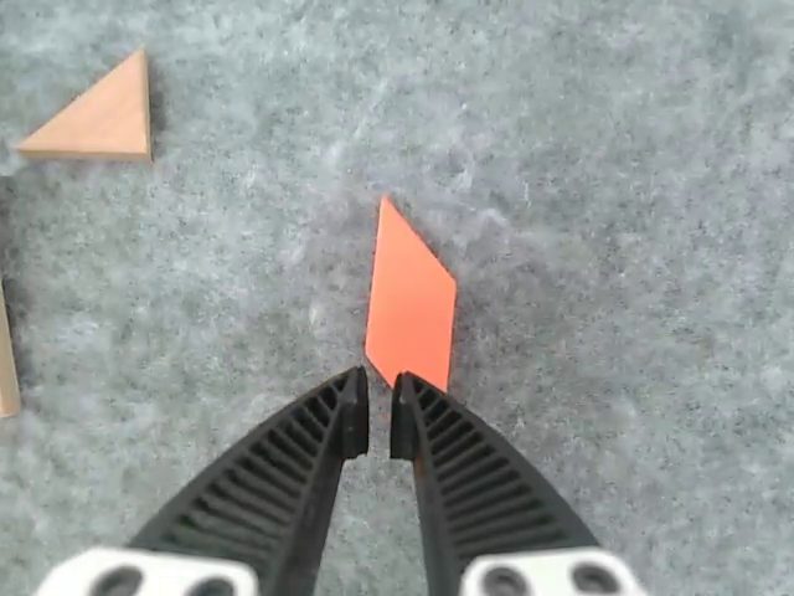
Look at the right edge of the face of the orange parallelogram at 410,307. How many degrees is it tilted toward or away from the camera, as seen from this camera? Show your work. Normal (right, down, forward): [0.03, -0.13, -0.99]
Result: away by 3 deg
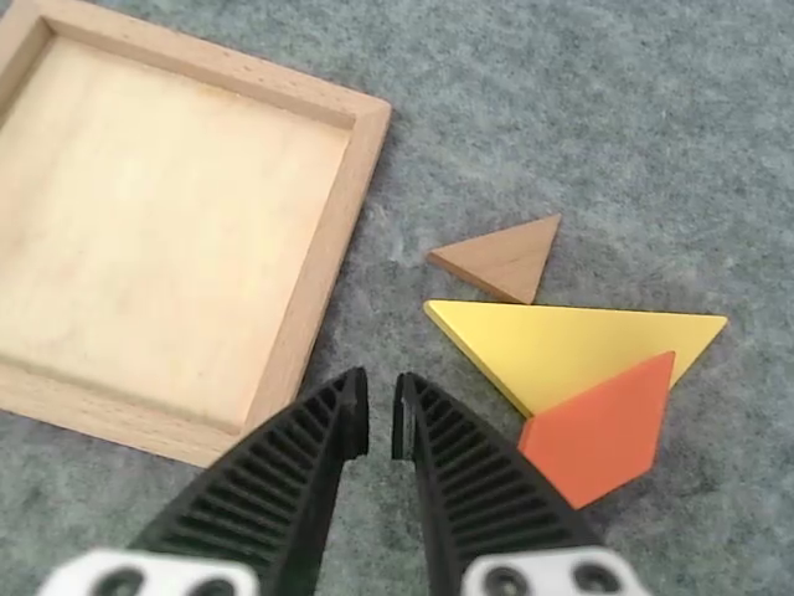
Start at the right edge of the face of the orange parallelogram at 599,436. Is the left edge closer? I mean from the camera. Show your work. Normal (right, down, forward): [0.10, -0.33, -0.94]
Result: yes
